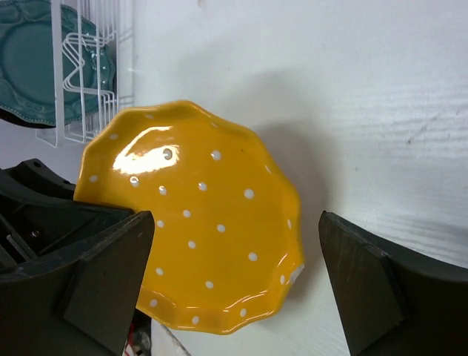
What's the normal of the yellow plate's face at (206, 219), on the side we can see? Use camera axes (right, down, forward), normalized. (-0.30, 0.29, -0.91)
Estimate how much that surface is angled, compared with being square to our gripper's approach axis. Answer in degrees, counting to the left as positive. 19
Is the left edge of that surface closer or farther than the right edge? farther
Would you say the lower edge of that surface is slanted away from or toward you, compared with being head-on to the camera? away
